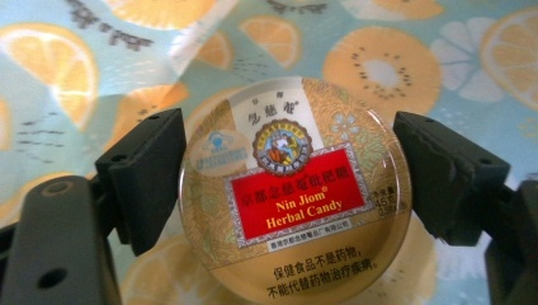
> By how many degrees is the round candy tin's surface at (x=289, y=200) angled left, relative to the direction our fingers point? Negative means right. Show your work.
Normal (right, down, forward): x=-0.07, y=-0.14, z=-0.99
Fingers: x=0.00, y=-0.30, z=0.95
Result: 4
